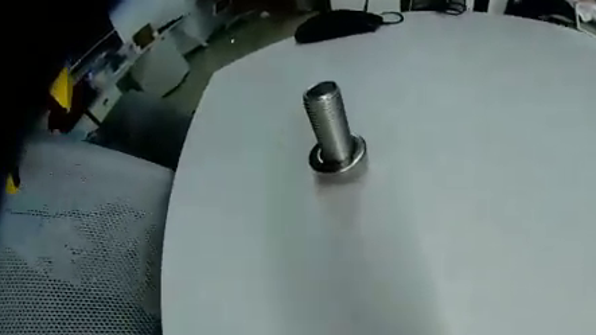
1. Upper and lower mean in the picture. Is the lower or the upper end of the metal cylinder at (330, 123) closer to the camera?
upper
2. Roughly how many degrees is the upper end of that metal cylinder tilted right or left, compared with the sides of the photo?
left by 18°
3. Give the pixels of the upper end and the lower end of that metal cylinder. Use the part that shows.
(317, 83) and (343, 164)
